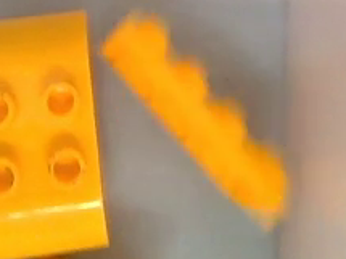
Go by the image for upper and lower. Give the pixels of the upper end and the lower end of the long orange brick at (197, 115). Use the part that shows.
(119, 23) and (283, 216)

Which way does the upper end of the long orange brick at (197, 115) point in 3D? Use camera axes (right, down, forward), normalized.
[-0.66, -0.75, -0.02]

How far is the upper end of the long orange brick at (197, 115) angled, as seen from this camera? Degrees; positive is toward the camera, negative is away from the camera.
2

